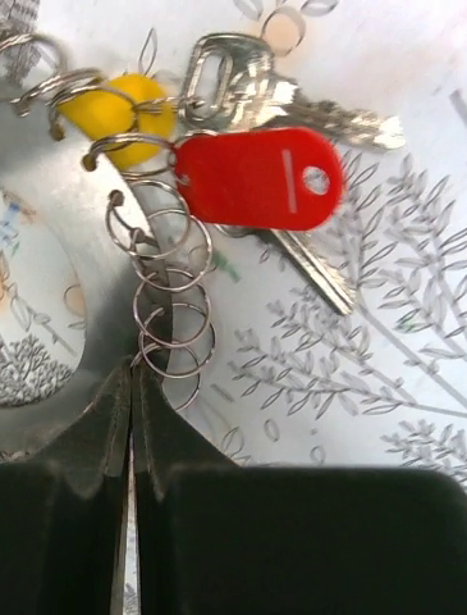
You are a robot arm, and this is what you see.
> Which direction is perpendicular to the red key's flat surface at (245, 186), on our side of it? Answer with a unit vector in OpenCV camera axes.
x=-0.57, y=0.48, z=-0.67
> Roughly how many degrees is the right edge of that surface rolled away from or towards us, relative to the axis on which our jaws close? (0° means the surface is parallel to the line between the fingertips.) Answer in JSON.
{"direction": "towards", "degrees": 43}
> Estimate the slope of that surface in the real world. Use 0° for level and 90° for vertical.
29°
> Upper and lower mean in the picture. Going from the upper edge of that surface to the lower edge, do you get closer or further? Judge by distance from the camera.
further
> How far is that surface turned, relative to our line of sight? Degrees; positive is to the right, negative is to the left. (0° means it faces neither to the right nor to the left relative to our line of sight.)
-35
